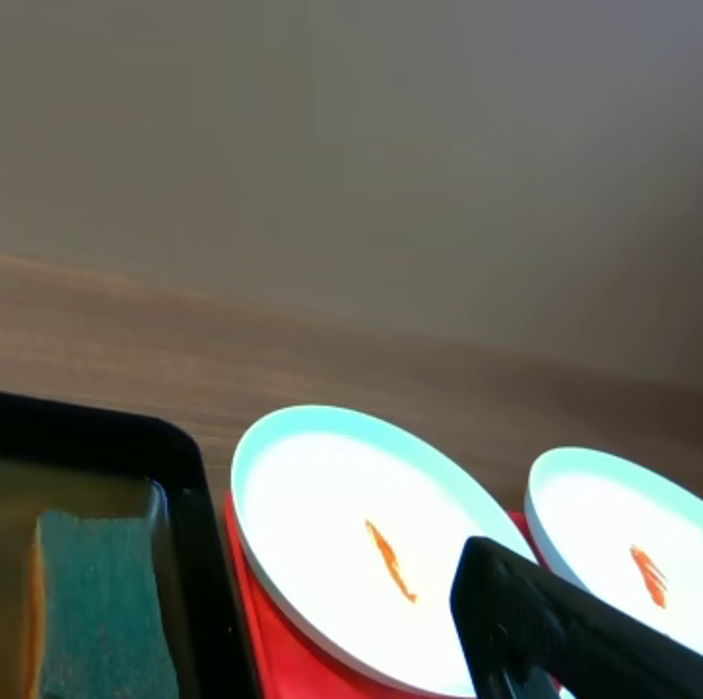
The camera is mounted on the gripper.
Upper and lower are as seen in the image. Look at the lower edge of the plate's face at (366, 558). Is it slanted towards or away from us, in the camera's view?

towards

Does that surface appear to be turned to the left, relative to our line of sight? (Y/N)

N

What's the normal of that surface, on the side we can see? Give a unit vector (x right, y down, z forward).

x=0.44, y=-0.76, z=-0.48

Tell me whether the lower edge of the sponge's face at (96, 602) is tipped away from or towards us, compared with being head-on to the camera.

towards

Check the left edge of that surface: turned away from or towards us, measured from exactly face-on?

towards

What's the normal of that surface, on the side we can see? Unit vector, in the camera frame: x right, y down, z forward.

x=0.36, y=-0.84, z=-0.41

